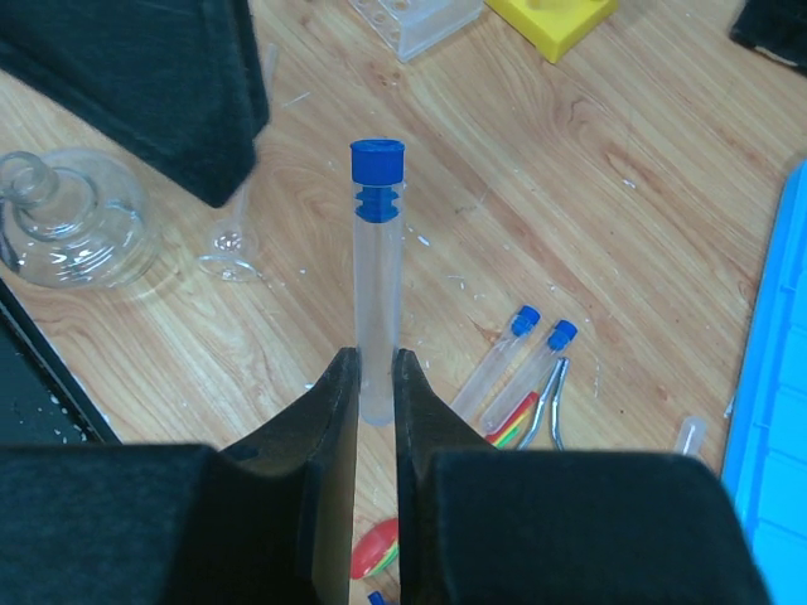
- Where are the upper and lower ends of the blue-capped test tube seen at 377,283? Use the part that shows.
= 378,139 and 377,425
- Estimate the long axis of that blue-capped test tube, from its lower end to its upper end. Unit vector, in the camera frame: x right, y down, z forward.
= x=0.03, y=-0.84, z=-0.55
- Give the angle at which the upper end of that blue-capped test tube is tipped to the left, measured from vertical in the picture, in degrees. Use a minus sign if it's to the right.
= 0
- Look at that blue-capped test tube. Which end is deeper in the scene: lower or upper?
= lower
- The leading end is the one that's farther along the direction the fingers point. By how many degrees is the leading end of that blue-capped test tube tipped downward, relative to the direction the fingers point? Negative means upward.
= -73
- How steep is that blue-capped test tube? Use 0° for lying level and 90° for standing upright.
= 47°
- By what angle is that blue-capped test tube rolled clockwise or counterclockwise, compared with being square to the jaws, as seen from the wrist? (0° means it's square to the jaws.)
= CW by 1°
